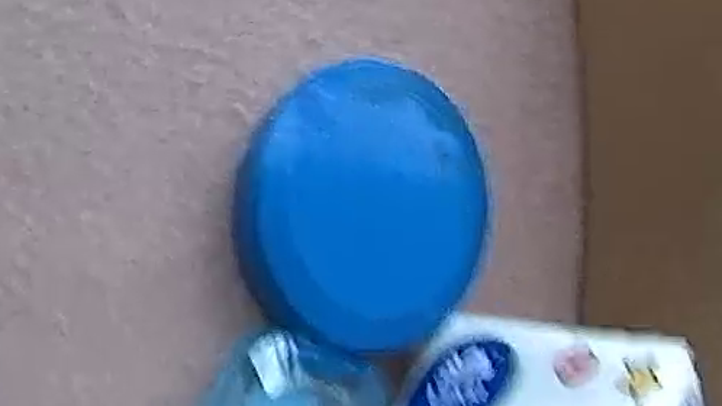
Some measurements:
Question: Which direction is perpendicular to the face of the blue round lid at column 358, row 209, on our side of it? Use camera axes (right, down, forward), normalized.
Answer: [0.43, -0.15, -0.89]

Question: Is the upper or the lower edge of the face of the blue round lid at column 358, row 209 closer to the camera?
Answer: Lower

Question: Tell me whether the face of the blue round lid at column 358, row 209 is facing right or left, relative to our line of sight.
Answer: Right

